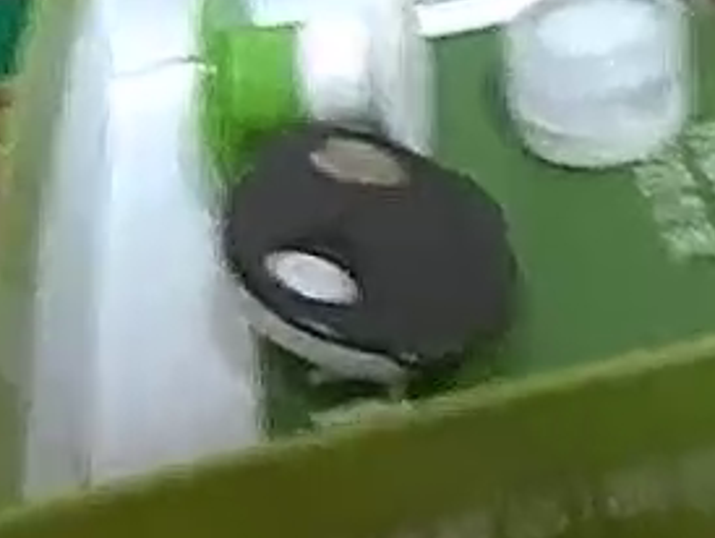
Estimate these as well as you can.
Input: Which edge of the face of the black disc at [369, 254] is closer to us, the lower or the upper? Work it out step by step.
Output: Normal (right, down, forward): [0.30, -0.72, -0.62]
Result: lower
